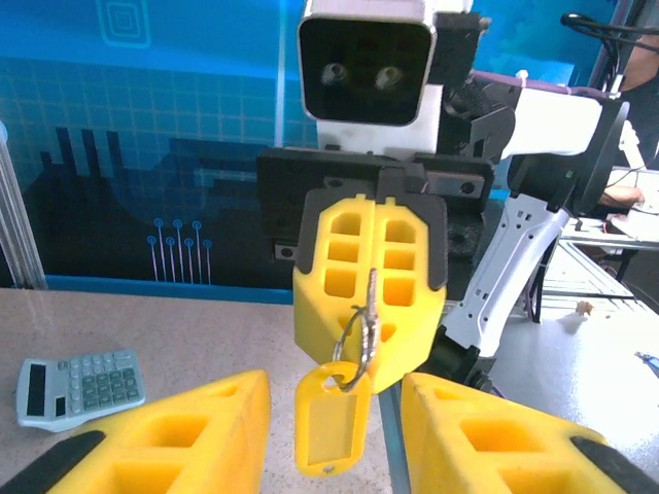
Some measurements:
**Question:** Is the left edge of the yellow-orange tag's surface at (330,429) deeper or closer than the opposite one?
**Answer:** closer

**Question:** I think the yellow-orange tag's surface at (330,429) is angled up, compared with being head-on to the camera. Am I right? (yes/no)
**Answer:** no

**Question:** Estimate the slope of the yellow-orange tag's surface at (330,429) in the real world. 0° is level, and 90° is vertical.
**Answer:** 84 degrees

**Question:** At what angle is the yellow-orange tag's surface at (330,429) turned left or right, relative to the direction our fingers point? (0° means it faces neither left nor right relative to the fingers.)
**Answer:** 10 degrees right

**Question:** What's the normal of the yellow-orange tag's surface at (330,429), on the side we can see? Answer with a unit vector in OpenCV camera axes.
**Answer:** x=0.15, y=0.39, z=-0.91

